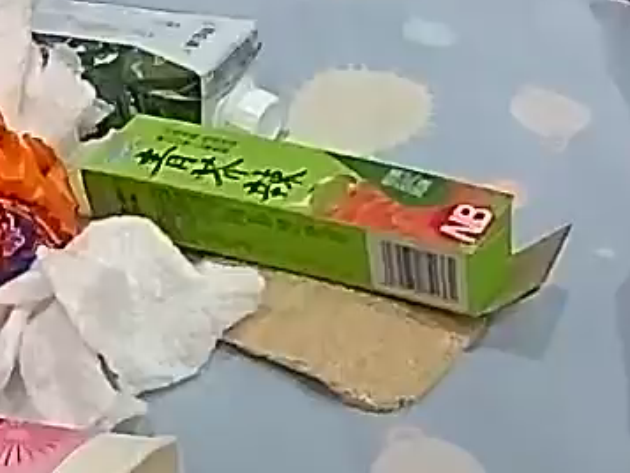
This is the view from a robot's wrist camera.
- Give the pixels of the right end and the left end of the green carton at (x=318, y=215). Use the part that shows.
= (x=552, y=284) and (x=80, y=156)
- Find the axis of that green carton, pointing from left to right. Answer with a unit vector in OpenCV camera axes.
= (0.88, 0.24, -0.40)
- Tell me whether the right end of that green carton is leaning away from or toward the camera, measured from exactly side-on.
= toward
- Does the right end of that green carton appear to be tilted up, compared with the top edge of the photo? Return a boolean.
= false
